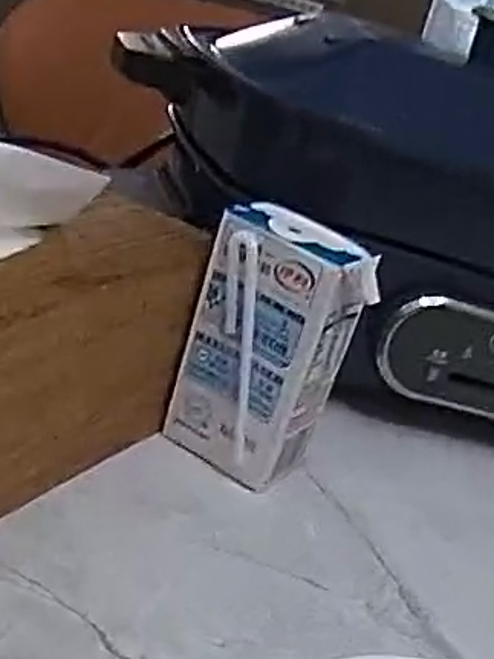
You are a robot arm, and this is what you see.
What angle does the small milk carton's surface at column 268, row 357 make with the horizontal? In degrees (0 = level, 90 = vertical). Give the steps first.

Normal (right, down, forward): x=-0.51, y=0.24, z=-0.83
Up: x=0.27, y=-0.86, z=-0.42
Result: 90 deg

